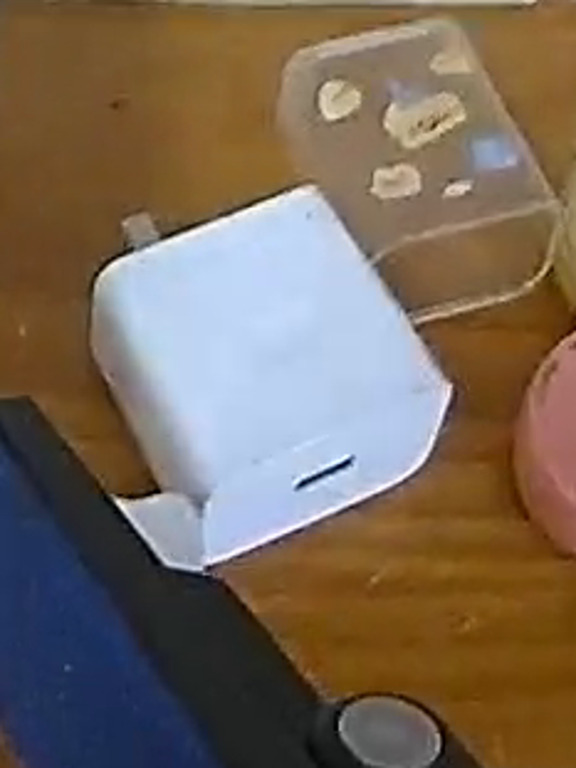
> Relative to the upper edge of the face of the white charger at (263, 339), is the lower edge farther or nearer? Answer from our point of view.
Nearer
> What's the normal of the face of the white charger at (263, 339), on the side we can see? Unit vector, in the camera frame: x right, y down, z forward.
(0.12, -0.55, -0.83)
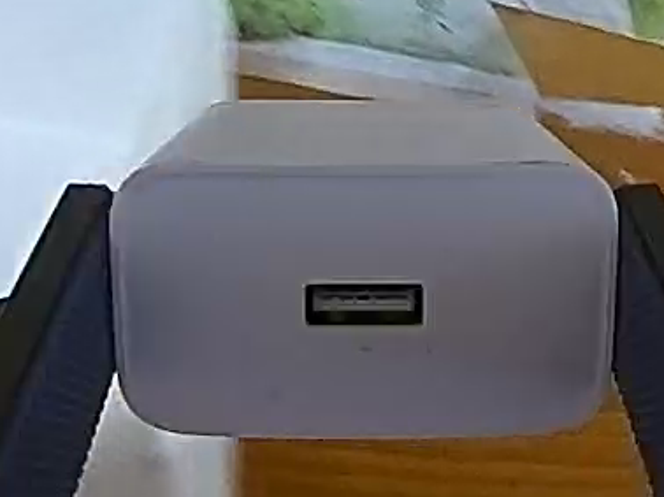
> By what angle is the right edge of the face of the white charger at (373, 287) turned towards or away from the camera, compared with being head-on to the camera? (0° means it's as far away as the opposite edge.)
Away from the camera by 2°
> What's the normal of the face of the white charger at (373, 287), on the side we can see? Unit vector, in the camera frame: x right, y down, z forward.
(-0.01, 0.26, -0.97)
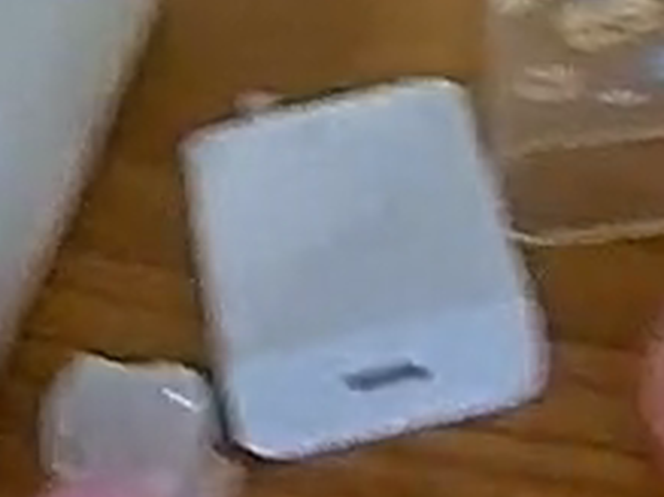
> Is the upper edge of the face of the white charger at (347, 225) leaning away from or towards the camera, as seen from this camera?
Away from the camera
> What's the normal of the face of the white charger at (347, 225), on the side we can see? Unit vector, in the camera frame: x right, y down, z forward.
(-0.15, -0.60, -0.78)
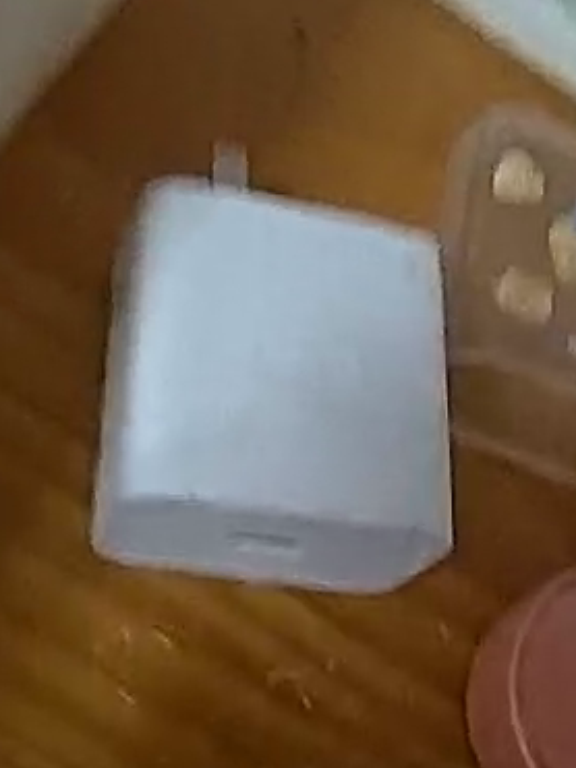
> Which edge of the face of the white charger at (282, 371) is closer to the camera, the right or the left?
The left edge
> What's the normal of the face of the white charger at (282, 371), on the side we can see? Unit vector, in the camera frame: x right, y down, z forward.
(0.33, -0.38, -0.87)
